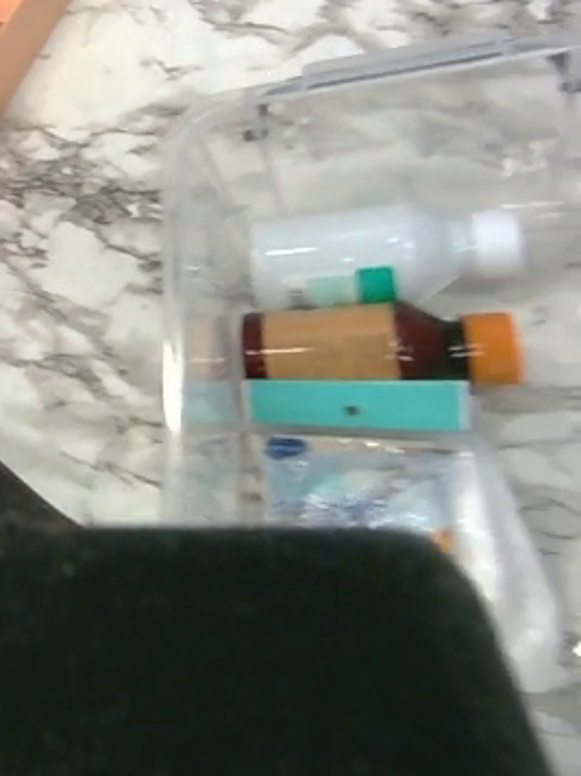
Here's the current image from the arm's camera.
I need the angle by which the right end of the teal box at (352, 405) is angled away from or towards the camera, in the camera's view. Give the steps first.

Ends: right (470, 410); left (247, 401)
Axis, left to right (right, down, forward): [0.99, 0.01, -0.10]
Result: Towards by 2 degrees.

